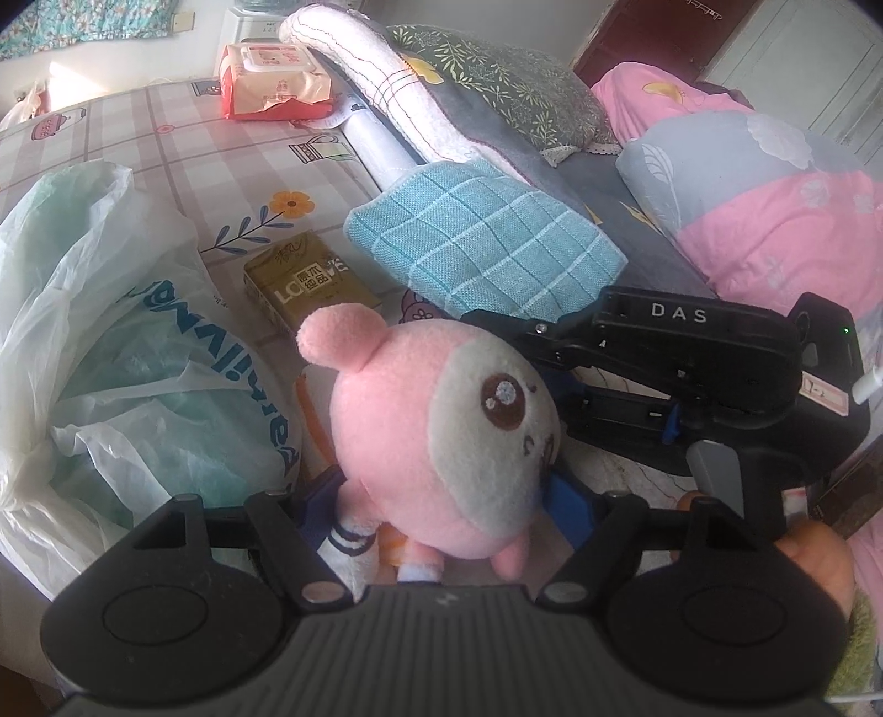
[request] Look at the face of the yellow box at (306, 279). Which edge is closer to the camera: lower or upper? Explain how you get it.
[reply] Normal (right, down, forward): x=0.31, y=-0.44, z=-0.84
Result: Lower
